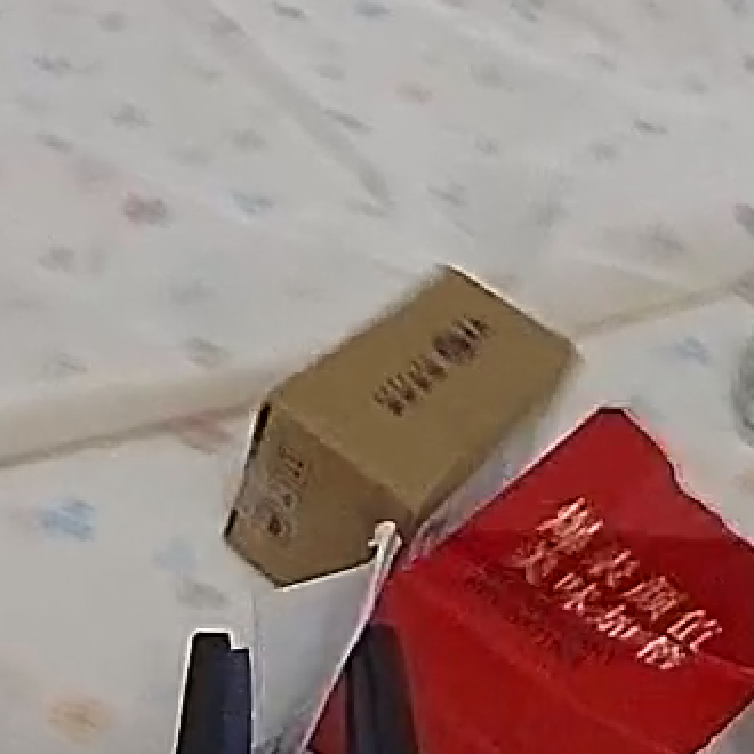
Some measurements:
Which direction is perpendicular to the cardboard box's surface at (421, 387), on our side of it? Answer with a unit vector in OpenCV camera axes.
[0.19, -0.69, -0.70]
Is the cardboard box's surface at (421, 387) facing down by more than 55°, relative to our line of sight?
no
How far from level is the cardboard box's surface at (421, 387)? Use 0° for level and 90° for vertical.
3°
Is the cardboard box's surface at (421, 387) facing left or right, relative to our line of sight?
right
